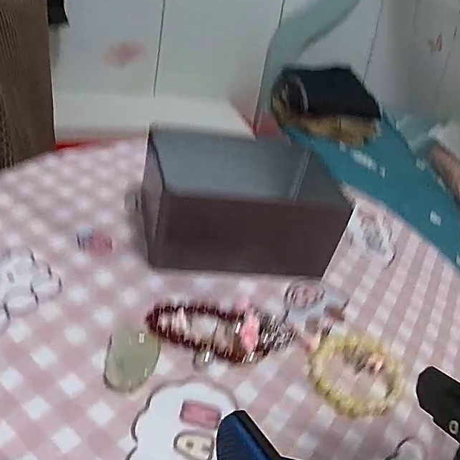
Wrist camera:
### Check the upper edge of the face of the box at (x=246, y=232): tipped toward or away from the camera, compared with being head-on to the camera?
Toward

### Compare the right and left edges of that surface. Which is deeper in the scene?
Right

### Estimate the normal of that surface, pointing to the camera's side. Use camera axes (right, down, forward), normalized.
[0.23, 0.62, -0.75]

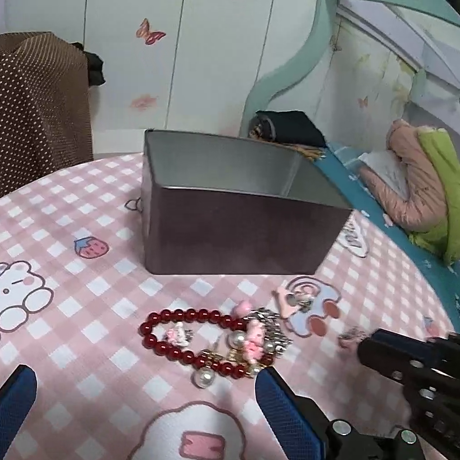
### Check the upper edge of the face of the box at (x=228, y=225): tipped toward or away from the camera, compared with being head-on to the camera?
Toward

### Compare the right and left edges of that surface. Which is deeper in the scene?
Right

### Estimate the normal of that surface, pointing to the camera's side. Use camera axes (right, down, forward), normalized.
[0.26, 0.64, -0.72]

